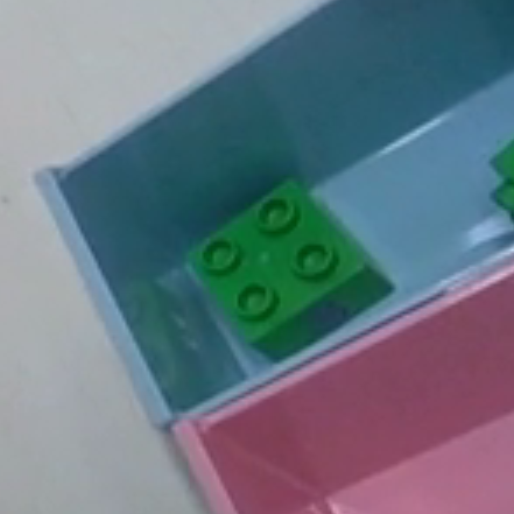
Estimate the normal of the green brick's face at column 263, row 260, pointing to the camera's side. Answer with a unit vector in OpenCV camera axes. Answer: x=-0.36, y=-0.33, z=-0.87
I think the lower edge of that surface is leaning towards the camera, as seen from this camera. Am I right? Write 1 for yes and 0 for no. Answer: 1
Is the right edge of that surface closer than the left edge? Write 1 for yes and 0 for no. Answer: 1
